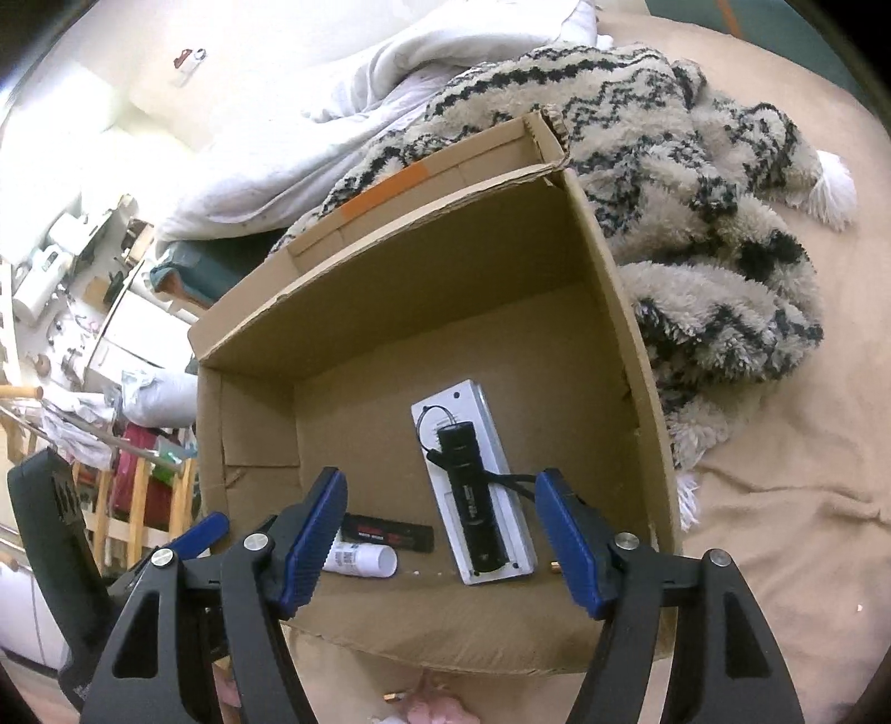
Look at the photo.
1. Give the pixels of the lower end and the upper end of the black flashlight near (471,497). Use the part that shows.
(492,572) and (450,421)
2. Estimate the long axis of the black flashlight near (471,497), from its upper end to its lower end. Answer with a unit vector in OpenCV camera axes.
x=0.26, y=0.95, z=-0.18
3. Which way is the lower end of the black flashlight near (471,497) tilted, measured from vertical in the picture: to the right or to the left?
To the right.
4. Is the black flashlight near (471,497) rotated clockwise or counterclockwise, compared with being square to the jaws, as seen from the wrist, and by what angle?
Counterclockwise by 16°.
